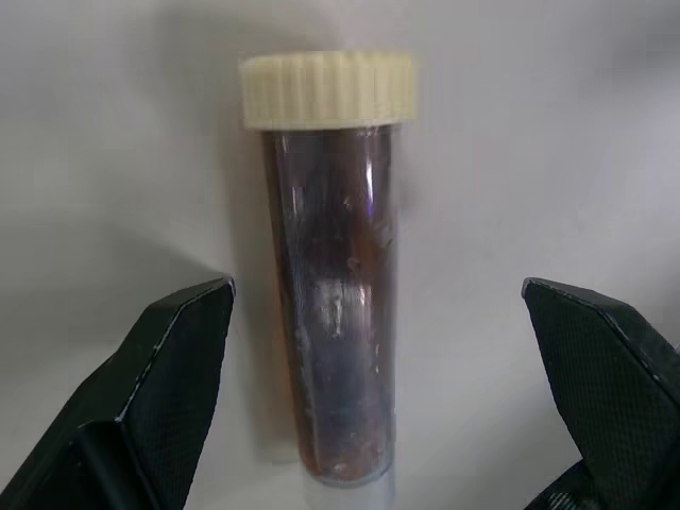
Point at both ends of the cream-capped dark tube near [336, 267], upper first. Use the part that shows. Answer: [319, 52] and [355, 487]
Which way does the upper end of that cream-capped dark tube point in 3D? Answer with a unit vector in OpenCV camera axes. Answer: x=-0.07, y=-0.92, z=-0.39
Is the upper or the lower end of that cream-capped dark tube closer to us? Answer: Upper.
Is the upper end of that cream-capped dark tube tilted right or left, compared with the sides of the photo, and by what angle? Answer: Left by 5 degrees.
